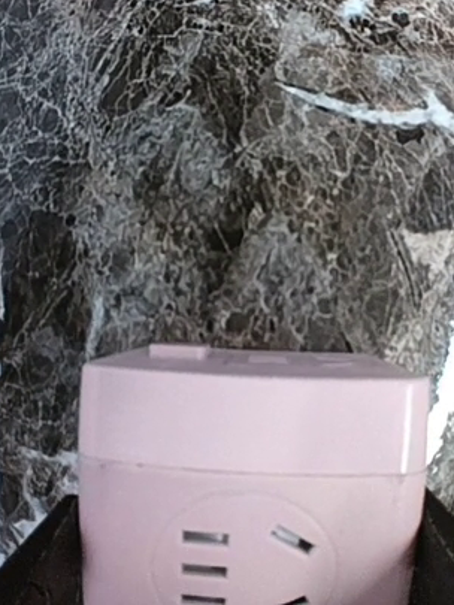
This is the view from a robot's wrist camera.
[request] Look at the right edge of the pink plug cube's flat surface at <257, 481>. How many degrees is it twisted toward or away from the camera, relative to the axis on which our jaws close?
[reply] 0 degrees
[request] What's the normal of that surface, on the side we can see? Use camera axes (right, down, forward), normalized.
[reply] [-0.04, -0.02, -1.00]
